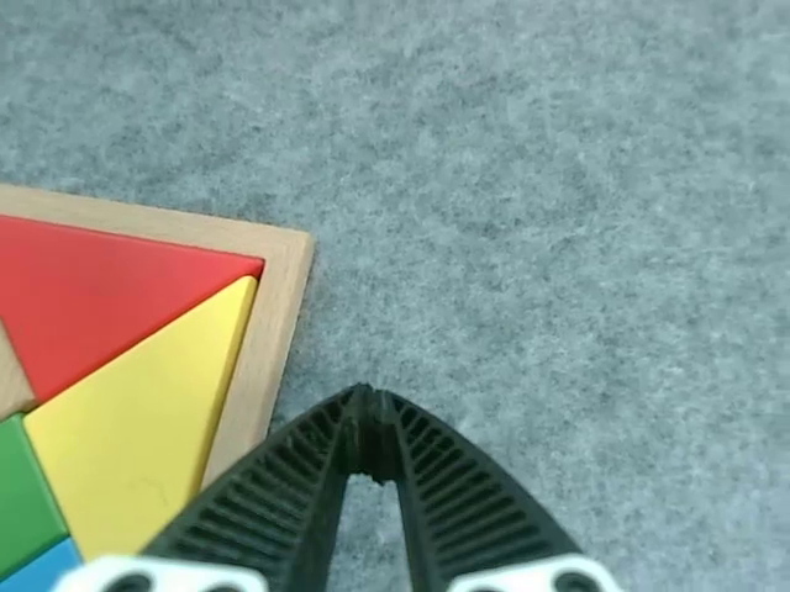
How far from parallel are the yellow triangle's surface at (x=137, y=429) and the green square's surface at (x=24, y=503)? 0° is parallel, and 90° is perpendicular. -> 5°.
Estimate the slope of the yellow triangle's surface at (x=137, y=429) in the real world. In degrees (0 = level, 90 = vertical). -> 1°.
